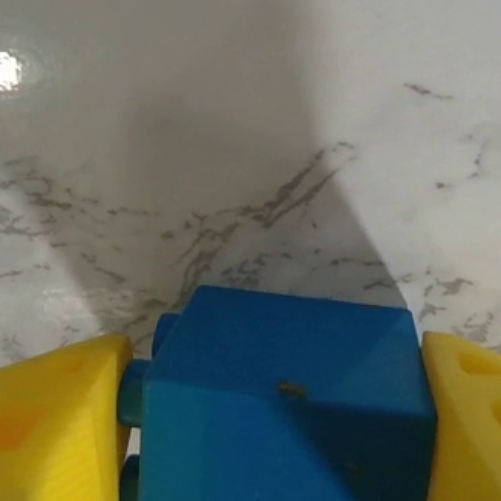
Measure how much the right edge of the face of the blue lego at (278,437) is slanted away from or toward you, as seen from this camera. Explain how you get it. Normal (right, down, forward): x=-0.06, y=0.16, z=-0.98
Result: 1 degree toward.
